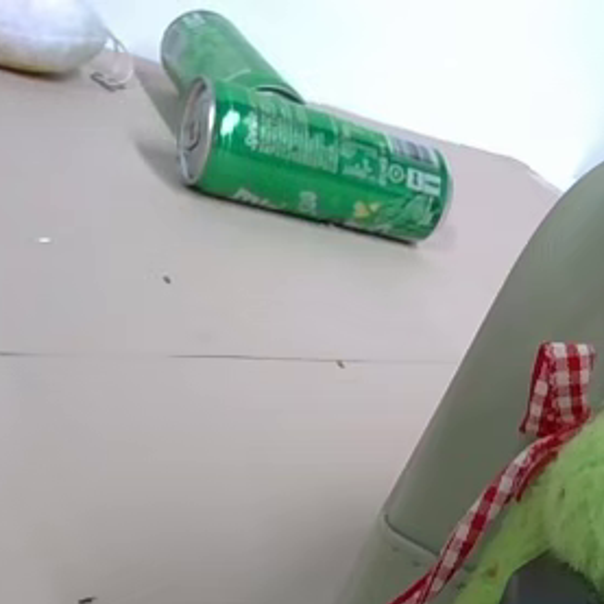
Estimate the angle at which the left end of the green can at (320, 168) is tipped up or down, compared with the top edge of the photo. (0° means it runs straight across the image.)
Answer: 15° up
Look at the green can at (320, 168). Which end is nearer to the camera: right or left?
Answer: Left
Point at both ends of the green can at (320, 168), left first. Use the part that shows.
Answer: (179, 132) and (450, 202)
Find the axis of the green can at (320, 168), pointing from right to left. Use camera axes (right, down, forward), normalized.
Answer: x=-0.90, y=-0.11, z=-0.43
